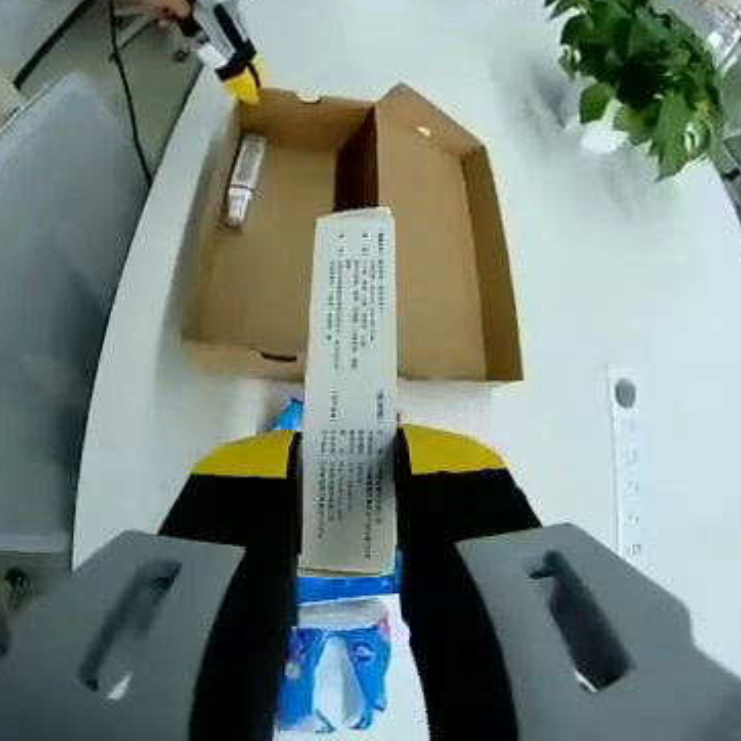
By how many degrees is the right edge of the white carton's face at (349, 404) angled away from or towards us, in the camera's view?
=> towards by 6°
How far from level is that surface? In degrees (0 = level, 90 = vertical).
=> 17°
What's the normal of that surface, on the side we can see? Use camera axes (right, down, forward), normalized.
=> [-0.06, -0.20, -0.98]
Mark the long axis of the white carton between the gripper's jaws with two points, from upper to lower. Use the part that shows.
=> (354, 208) and (348, 572)
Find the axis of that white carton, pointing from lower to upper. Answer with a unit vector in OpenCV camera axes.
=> [0.00, -0.98, 0.20]
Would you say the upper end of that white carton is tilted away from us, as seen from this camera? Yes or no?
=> yes
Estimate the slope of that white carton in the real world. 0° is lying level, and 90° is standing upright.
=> 3°
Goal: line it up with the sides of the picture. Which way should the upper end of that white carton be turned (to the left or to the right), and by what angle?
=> turn it left by 1°
